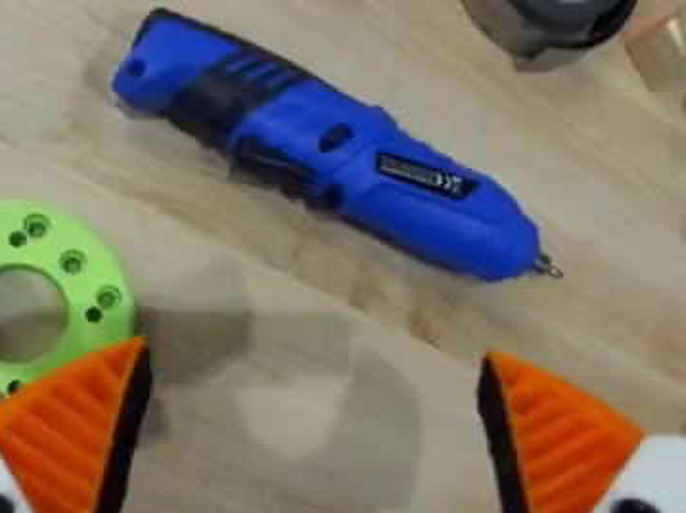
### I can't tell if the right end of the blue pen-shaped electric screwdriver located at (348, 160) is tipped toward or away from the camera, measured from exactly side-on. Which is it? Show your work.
Ends: right (556, 280); left (132, 36)
Axis, left to right (right, down, forward): x=0.86, y=0.46, z=0.23
Result: away from the camera

